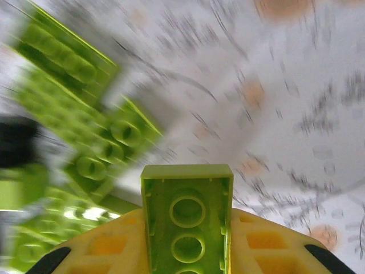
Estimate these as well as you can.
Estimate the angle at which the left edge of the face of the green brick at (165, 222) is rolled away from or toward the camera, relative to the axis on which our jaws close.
0 degrees
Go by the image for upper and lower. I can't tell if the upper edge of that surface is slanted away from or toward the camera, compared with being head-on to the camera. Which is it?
toward
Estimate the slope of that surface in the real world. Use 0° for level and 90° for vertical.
8 degrees
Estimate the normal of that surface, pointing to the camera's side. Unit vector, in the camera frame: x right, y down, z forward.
(-0.01, 0.14, -0.99)
